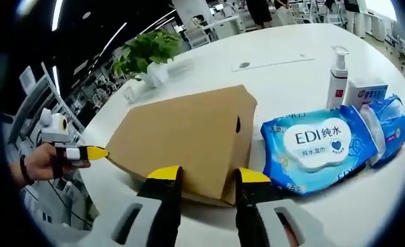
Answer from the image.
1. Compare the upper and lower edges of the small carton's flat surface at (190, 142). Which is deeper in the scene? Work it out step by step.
Normal (right, down, forward): [-0.44, -0.58, -0.69]
Result: upper
